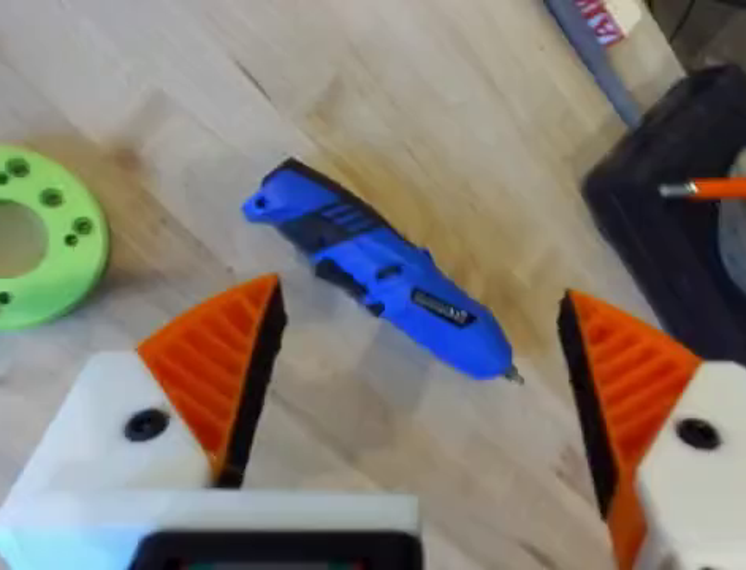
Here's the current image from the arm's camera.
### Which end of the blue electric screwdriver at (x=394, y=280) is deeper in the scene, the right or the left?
right

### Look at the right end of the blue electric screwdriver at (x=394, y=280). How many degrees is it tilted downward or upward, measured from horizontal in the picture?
40° down

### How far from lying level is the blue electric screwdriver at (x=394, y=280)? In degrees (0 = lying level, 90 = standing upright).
4°

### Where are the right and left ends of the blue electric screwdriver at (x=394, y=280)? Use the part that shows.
(x=519, y=383) and (x=267, y=175)

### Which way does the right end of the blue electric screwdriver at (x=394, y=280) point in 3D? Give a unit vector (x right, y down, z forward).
[0.74, 0.60, 0.29]

